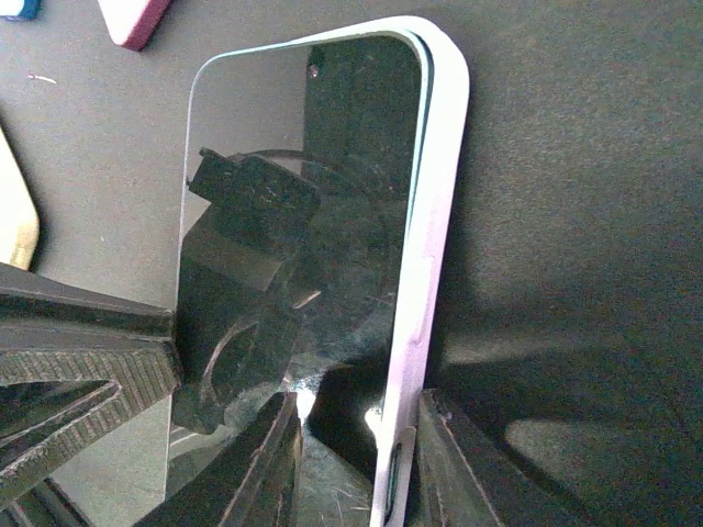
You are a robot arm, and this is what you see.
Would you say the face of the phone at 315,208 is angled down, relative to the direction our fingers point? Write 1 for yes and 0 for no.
0
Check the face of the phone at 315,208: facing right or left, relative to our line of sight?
left
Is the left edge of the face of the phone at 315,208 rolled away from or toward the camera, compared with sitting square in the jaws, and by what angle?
34° away
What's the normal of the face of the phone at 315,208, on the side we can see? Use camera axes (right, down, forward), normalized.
[-0.57, 0.02, -0.82]
